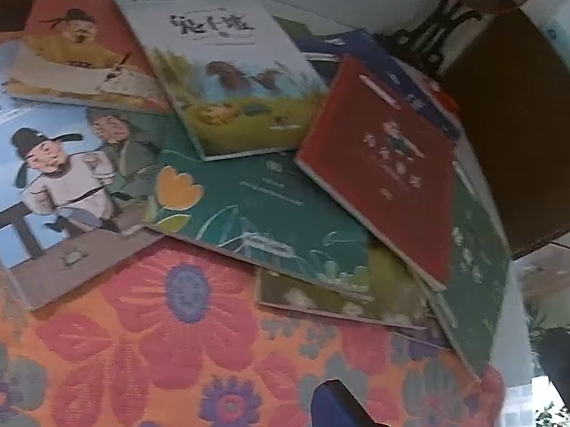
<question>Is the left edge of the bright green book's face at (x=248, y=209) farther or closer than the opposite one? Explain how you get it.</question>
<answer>Normal (right, down, forward): x=0.49, y=-0.46, z=-0.74
Result: closer</answer>
